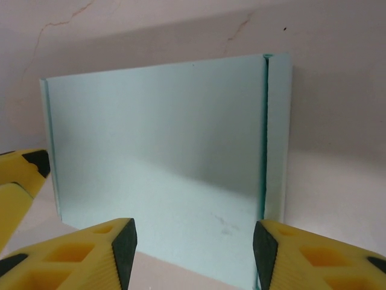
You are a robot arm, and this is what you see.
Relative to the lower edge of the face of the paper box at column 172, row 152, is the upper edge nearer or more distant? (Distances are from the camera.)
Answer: nearer
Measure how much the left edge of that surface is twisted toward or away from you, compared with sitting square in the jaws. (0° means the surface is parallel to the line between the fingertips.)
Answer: away from me by 27°
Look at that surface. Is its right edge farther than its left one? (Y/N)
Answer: N
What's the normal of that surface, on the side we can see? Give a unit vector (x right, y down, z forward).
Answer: [-0.47, 0.16, -0.87]
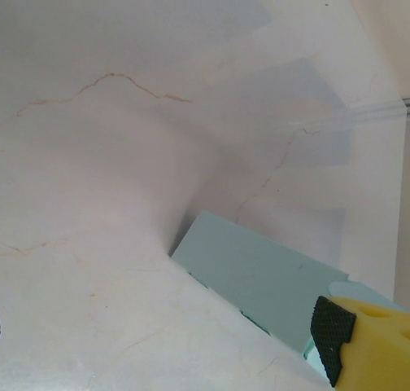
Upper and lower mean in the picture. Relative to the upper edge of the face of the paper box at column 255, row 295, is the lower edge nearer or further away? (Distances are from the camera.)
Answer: nearer
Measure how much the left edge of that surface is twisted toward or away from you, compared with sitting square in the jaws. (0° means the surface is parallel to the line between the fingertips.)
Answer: away from me by 39°
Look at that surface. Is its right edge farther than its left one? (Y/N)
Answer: N
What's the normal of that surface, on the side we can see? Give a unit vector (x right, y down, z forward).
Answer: [-0.55, -0.54, -0.63]
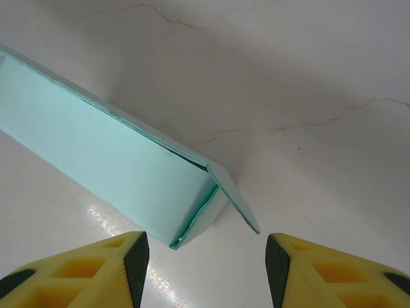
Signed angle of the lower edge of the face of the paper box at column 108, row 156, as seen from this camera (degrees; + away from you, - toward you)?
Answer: -7
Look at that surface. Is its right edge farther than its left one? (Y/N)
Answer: N
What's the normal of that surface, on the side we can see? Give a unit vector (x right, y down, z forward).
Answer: [-0.20, -0.10, -0.97]
